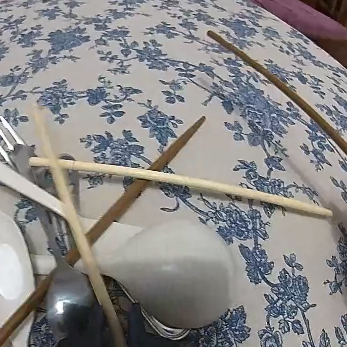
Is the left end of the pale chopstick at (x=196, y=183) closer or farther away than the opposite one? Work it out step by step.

Ends: left (x=57, y=162); right (x=332, y=214)
Axis, right to left (right, down, forward): (-0.98, -0.16, -0.09)
Result: closer

